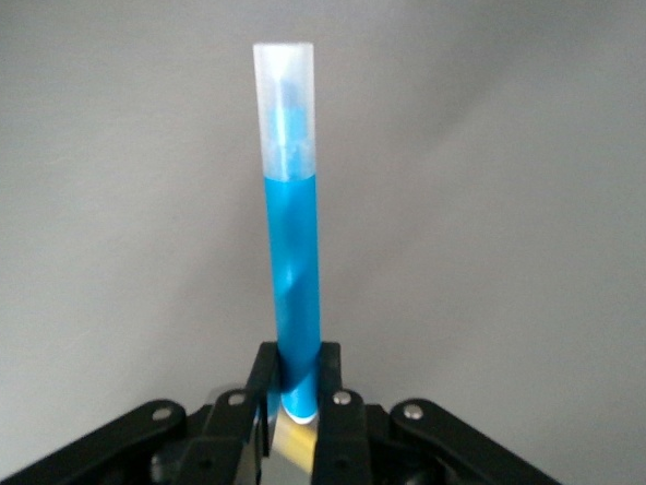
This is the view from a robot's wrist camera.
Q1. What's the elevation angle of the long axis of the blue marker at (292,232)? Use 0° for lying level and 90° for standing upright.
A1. 0°.

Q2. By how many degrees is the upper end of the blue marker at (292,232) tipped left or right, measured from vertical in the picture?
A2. Left by 3°.

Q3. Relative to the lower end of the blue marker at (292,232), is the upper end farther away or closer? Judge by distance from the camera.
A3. Closer.

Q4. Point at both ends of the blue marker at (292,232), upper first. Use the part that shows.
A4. (282,43) and (303,423)

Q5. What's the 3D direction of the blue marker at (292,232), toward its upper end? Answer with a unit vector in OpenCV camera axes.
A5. [-0.01, -0.85, -0.53]

